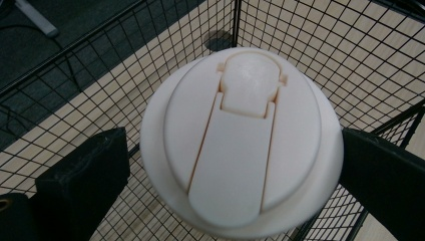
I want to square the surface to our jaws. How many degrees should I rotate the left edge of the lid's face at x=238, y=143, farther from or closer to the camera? turn it 1° closer to the camera
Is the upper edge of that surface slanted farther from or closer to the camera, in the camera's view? farther
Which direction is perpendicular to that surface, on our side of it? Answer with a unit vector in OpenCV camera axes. [-0.02, -0.43, -0.90]
